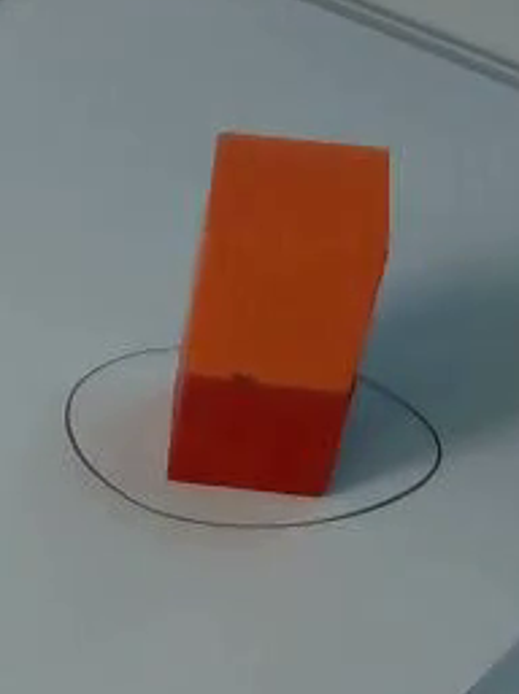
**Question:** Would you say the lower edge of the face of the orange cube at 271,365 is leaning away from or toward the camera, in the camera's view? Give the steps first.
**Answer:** Normal (right, down, forward): (-0.07, 0.65, -0.76)
Result: away

